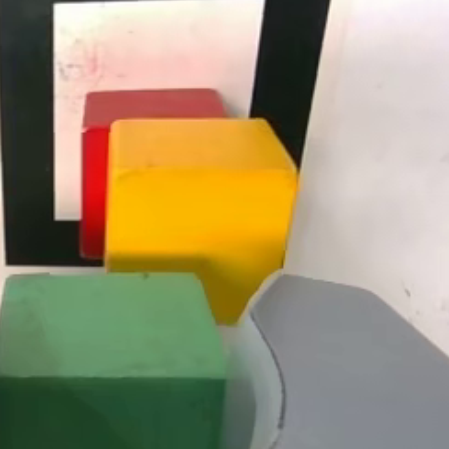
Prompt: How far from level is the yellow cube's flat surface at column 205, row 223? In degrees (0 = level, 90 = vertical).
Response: 4°

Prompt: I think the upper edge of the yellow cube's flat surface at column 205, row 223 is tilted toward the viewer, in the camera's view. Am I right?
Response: yes

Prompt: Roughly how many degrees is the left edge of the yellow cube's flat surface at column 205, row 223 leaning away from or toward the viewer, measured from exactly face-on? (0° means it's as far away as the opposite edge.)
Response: toward by 8°

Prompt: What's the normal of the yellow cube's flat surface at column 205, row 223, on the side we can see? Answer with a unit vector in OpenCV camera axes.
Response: x=0.15, y=0.34, z=-0.93

